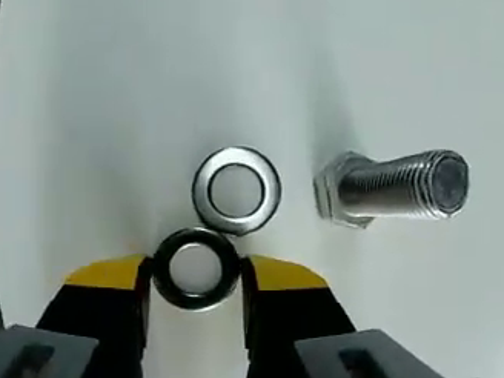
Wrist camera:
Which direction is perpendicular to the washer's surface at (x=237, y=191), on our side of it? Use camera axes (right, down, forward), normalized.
[0.18, -0.01, -0.98]

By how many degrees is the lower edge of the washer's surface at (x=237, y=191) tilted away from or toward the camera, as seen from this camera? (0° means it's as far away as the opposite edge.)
0°

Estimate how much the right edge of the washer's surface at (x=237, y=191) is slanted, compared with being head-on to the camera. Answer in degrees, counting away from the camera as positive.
8

